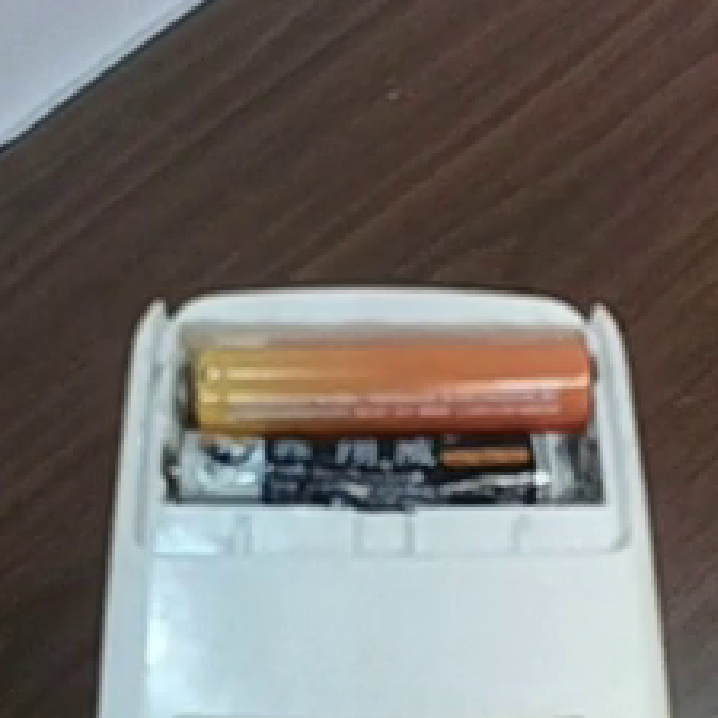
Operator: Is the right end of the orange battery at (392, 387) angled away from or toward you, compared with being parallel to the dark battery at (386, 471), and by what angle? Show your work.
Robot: Ends: right (592, 385); left (192, 389)
Axis, left to right (right, down, forward): (1.00, -0.01, 0.01)
Other ends: right (595, 469); left (177, 470)
Other axis, left to right: (1.00, 0.00, 0.02)
Result: 1 degree toward
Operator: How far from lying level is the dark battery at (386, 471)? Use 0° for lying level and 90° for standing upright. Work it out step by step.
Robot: Ends: right (595, 469); left (177, 470)
Axis, left to right (right, down, forward): (1.00, 0.00, 0.02)
Up: (-0.30, -0.59, -0.75)
Result: 18 degrees
